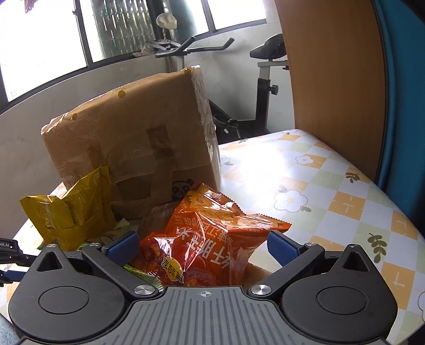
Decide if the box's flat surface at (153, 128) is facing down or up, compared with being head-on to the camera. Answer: Down
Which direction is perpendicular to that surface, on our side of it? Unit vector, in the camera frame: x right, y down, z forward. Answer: [0.06, 0.49, -0.87]
